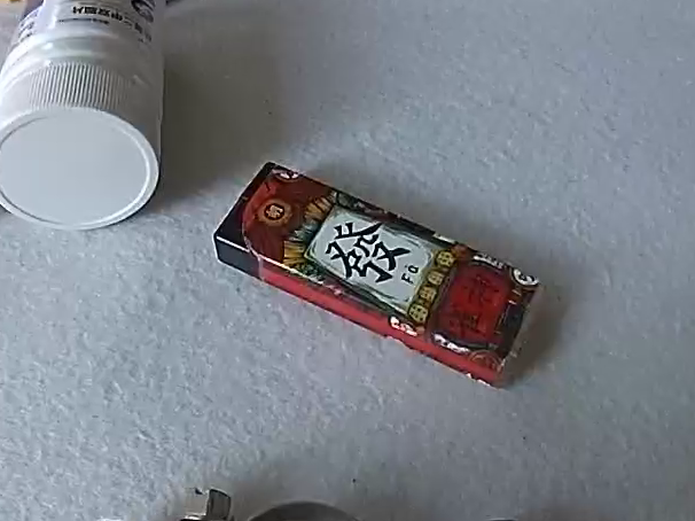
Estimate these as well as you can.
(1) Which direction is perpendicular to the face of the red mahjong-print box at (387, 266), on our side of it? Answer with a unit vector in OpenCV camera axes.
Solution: [0.06, -0.56, -0.83]
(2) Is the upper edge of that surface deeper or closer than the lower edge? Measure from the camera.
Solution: deeper
